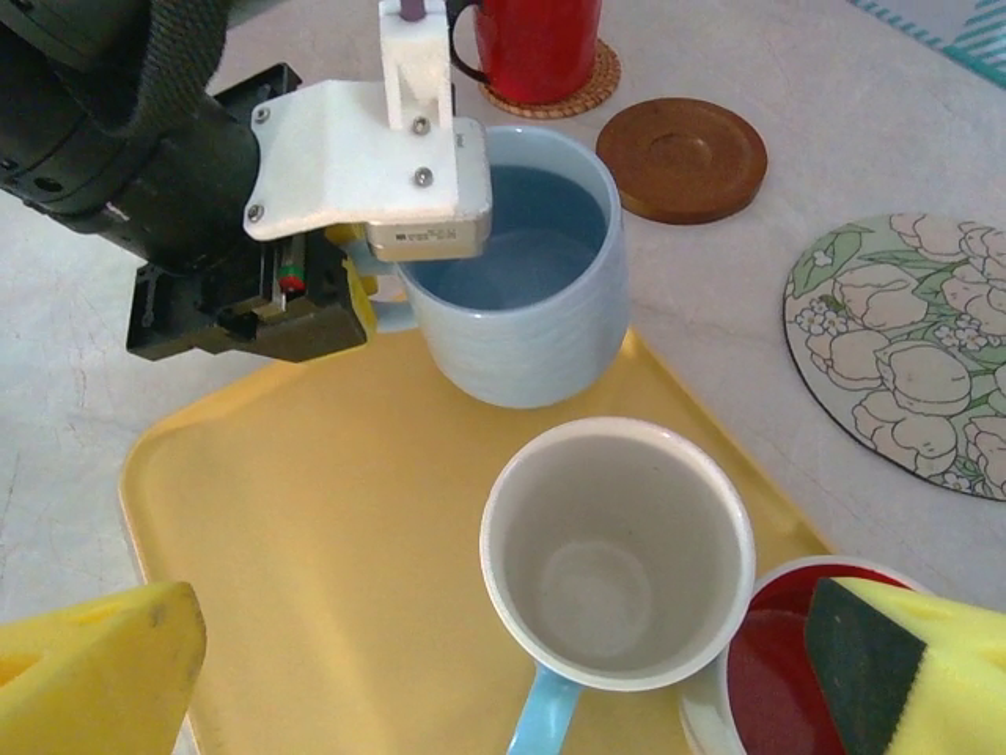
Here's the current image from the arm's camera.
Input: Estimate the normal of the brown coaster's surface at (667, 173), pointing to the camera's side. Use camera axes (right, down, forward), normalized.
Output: x=-0.08, y=-0.48, z=-0.87
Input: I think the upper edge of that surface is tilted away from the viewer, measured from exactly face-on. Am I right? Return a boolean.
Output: true
